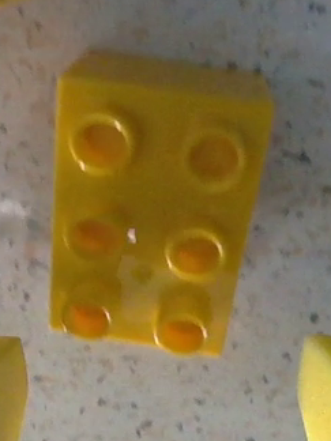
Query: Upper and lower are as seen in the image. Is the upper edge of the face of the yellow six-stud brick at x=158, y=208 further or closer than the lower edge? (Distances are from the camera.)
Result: Closer
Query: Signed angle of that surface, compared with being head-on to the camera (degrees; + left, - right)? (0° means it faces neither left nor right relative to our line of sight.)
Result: 4
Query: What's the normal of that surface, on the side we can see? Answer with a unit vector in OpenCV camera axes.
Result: x=-0.05, y=0.49, z=-0.87
